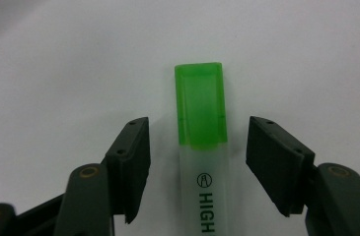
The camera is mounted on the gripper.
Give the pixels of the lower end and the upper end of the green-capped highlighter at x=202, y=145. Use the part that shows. x=206, y=235 and x=197, y=64
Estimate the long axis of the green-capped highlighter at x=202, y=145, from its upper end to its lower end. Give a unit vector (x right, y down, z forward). [0.06, 1.00, 0.00]
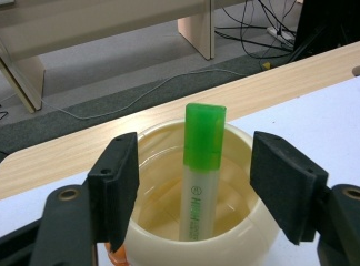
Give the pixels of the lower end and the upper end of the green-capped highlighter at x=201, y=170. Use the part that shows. x=195, y=241 and x=207, y=104
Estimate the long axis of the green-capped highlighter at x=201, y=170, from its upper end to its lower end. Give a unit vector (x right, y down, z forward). [-0.05, 0.94, 0.33]
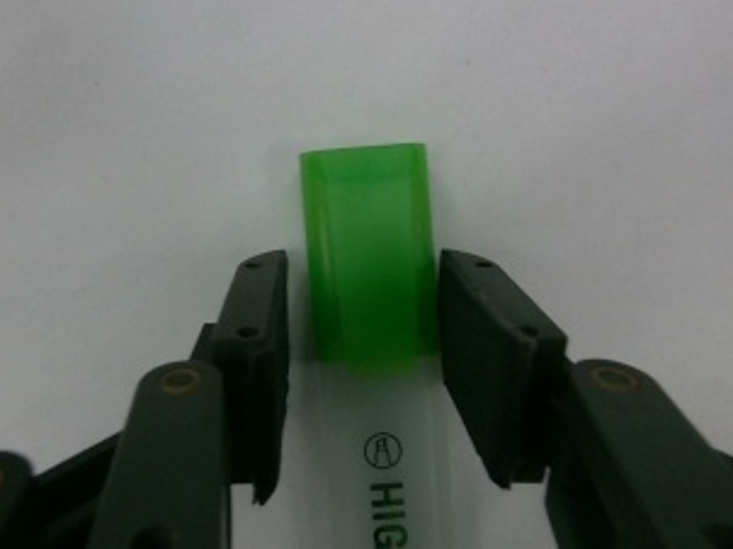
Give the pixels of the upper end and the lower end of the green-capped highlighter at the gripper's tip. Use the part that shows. x=365, y=147 and x=384, y=548
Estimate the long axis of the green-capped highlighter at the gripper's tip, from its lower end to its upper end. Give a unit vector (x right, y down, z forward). [-0.05, -0.98, -0.17]
